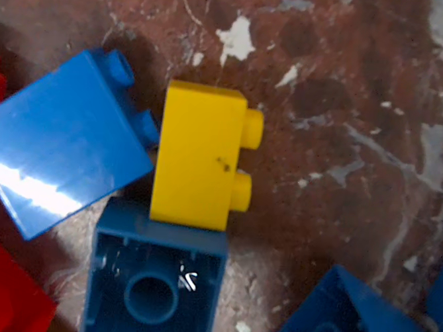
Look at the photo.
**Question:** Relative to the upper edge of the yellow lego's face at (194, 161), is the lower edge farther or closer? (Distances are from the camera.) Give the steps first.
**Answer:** Normal (right, down, forward): [0.05, 0.31, -0.95]
Result: Farther

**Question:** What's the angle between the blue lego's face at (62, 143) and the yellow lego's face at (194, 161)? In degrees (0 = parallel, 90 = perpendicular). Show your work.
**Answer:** Normal (right, down, forward): [0.04, 0.30, -0.95]
Other normal: [0.05, 0.31, -0.95]
Result: 1 degree

